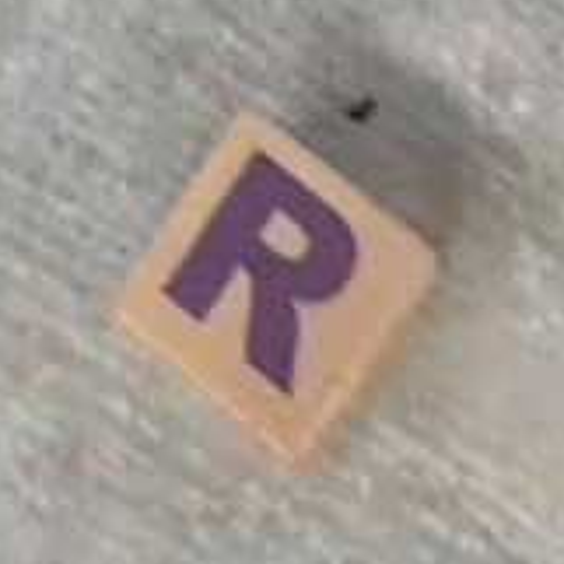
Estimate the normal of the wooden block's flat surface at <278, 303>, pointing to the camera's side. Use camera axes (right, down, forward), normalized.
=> (-0.16, -0.04, -0.99)
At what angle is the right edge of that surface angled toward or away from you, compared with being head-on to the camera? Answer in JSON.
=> {"direction": "toward", "degrees": 9}
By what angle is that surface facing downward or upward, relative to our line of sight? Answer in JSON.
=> {"direction": "up", "degrees": 2}
